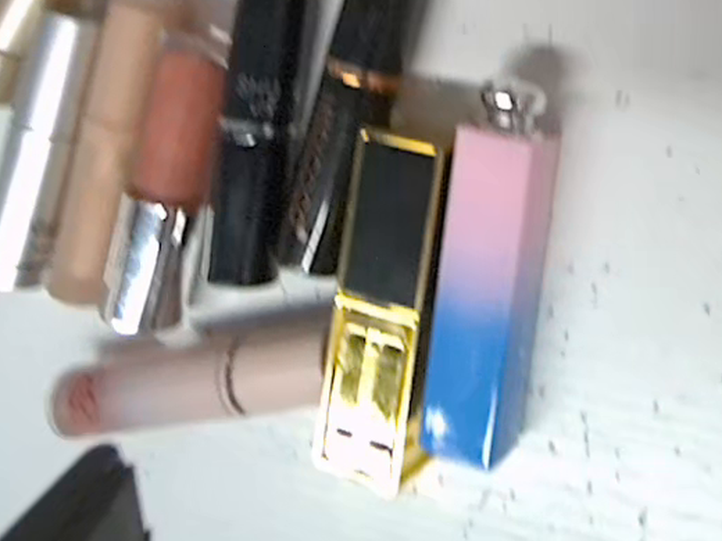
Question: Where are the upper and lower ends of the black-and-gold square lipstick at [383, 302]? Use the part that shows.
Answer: [407, 133] and [356, 492]

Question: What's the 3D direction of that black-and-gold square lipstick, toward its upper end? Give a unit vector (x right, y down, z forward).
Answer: (0.13, -0.94, -0.32)

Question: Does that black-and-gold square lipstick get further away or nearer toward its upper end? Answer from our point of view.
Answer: Nearer.

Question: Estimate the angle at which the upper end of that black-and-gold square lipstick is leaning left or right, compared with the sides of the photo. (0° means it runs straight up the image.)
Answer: Right by 8°.

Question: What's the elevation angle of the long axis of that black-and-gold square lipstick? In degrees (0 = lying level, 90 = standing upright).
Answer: 3°.

